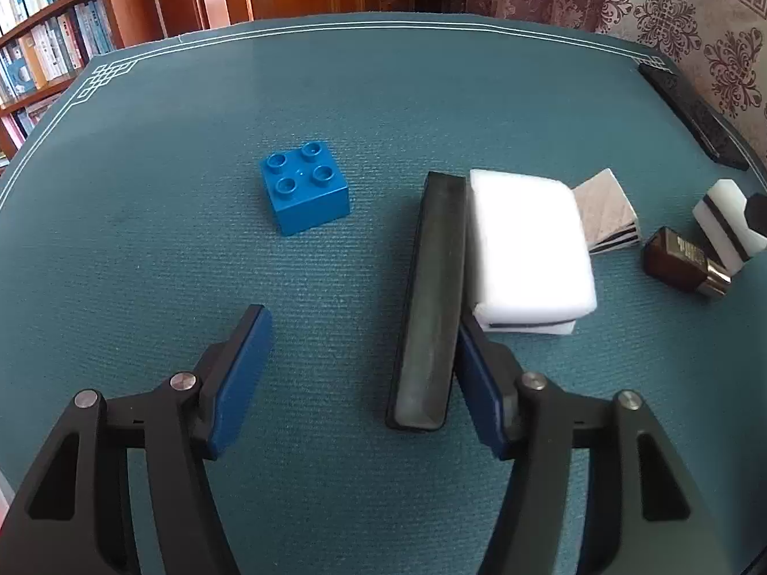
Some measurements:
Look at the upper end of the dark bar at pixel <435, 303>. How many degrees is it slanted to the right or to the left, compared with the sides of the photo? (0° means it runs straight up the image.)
7 degrees to the right
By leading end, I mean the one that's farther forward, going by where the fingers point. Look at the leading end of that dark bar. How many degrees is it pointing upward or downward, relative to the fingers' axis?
39 degrees upward
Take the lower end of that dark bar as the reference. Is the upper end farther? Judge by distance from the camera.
Yes
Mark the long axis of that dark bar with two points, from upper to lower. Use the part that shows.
<447, 173> and <414, 431>
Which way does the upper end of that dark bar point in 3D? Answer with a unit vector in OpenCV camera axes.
x=0.18, y=-0.89, z=0.42
